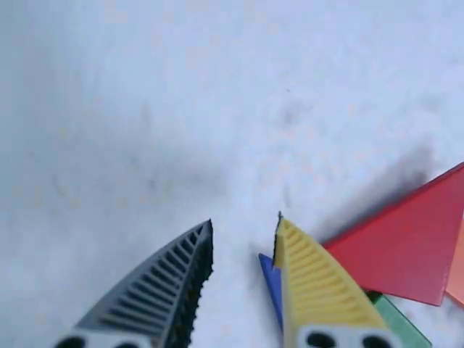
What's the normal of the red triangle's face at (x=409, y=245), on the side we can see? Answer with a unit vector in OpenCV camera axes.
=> (-0.12, 0.08, -0.99)
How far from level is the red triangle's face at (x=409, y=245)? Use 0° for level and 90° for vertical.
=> 13 deg
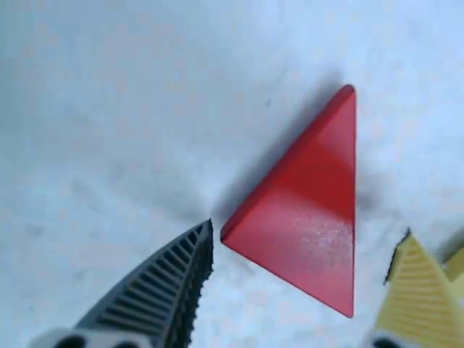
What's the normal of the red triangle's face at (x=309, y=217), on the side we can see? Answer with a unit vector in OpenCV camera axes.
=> (0.03, 0.43, -0.90)
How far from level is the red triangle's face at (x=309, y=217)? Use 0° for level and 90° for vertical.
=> 2 deg
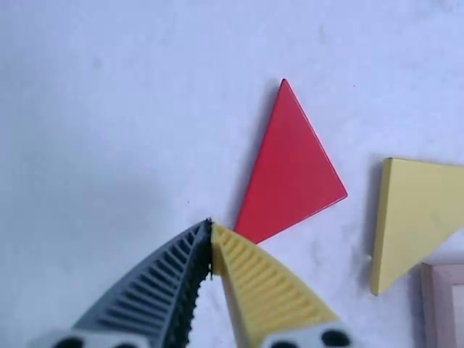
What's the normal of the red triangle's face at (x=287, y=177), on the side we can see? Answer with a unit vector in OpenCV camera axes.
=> (0.02, -0.06, -1.00)
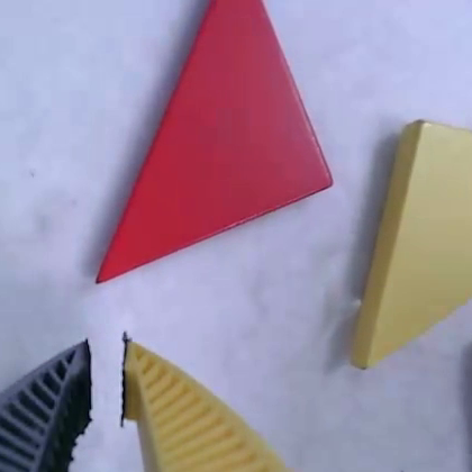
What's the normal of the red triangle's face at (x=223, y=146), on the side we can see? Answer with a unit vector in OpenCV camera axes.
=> (0.28, -0.02, -0.96)
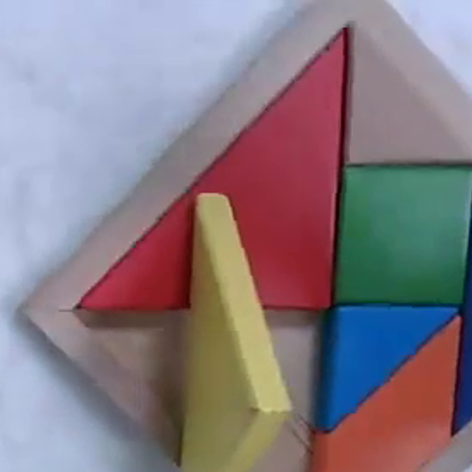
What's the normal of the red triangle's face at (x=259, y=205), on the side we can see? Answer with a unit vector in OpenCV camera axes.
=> (0.30, -0.05, -0.95)
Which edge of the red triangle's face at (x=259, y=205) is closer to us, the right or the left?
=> the left edge
